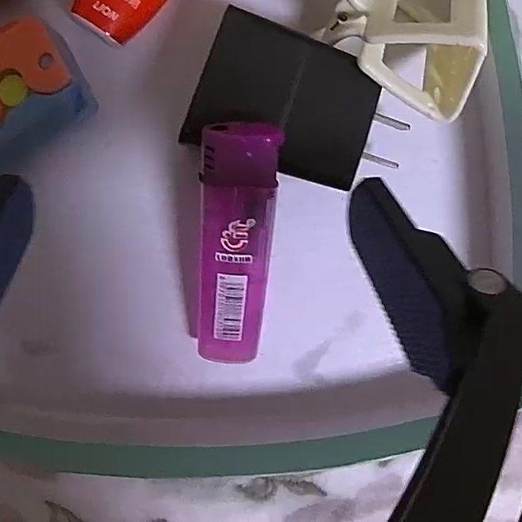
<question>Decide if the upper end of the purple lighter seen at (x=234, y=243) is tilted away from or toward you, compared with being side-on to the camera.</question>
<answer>Toward me.</answer>
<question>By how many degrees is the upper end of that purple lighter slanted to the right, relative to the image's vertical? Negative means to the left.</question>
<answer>3</answer>
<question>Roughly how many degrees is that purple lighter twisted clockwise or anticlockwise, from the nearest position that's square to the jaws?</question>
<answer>0°.</answer>
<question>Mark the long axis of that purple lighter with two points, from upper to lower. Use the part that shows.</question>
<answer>(x=240, y=122) and (x=225, y=362)</answer>
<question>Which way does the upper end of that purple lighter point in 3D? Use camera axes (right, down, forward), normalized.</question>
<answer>[0.07, -0.82, -0.57]</answer>
